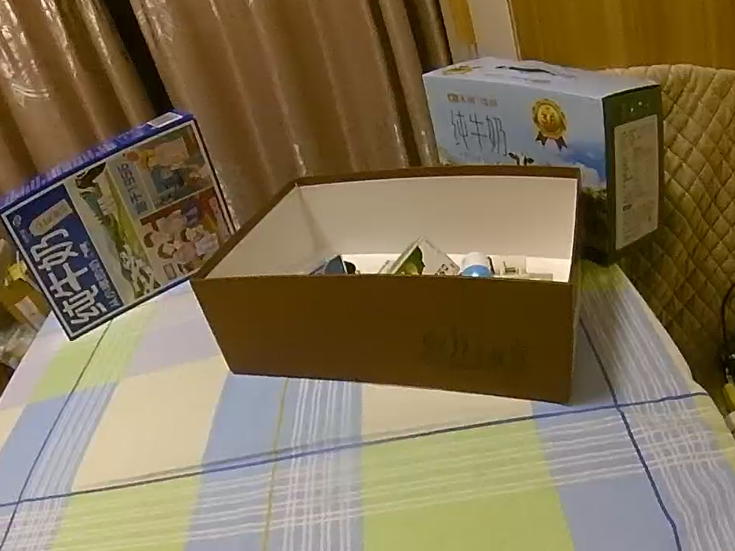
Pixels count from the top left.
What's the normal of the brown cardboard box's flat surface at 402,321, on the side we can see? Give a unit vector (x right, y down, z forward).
x=-0.32, y=0.54, z=-0.78

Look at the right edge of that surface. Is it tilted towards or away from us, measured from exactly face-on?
Towards

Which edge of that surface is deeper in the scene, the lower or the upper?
Lower

